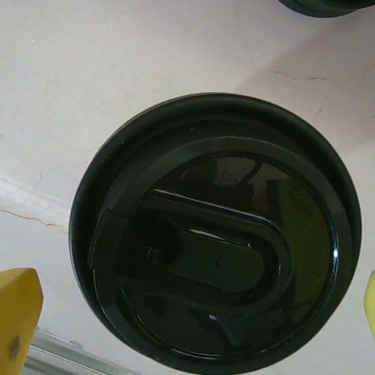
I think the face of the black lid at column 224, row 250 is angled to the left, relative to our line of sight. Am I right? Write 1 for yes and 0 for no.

0

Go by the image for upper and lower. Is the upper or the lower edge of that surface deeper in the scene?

The lower edge.

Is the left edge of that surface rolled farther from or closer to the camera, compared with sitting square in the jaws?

Closer to the camera.

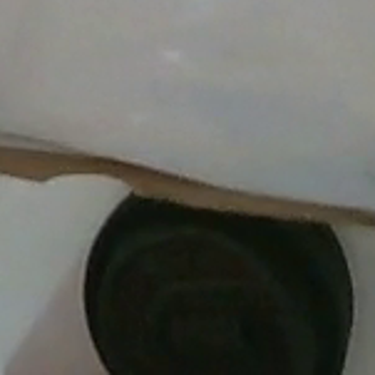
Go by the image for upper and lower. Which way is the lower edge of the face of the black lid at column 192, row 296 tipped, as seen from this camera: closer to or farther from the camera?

Farther from the camera.

